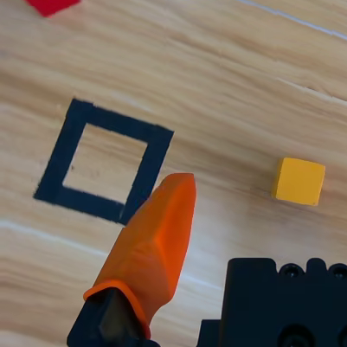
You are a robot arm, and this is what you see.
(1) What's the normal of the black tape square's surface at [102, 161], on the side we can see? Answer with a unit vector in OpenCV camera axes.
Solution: (-0.19, -0.06, -0.98)
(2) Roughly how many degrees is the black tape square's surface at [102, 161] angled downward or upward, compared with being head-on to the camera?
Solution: 6 deg up
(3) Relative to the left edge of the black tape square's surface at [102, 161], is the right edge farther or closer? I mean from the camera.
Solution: closer
